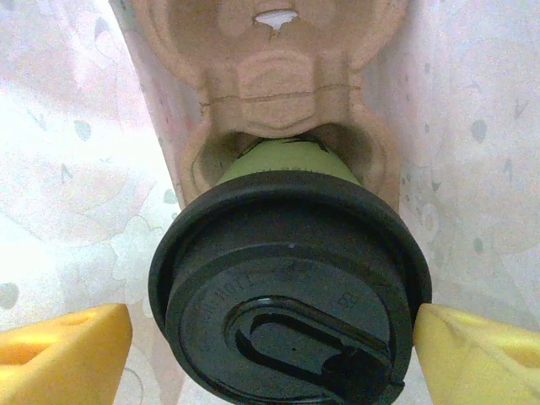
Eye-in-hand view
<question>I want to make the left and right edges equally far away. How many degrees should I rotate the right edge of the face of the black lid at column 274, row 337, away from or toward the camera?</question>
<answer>turn it away from the camera by 5°</answer>
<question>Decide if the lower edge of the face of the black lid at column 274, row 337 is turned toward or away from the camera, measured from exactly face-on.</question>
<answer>away</answer>
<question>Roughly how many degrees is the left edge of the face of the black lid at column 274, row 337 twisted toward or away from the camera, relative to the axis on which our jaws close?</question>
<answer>away by 3°</answer>
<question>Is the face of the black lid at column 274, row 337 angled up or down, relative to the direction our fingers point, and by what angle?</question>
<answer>0°</answer>
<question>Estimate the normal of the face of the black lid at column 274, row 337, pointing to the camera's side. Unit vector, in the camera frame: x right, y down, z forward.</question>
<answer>x=-0.06, y=0.45, z=-0.89</answer>
